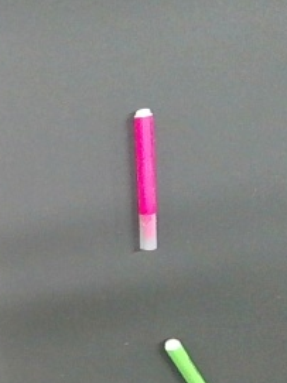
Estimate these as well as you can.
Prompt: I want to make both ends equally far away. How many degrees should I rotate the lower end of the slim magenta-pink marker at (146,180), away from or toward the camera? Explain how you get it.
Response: Ends: lower (148,249); upper (144,109)
Axis, upper to lower (right, down, forward): [0.06, 0.98, 0.19]
Result: turn it toward the camera by 10 deg

